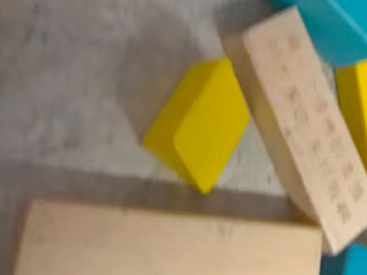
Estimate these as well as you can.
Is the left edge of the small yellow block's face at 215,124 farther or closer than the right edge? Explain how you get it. Normal (right, down, forward): x=0.77, y=0.40, z=-0.49
Result: closer
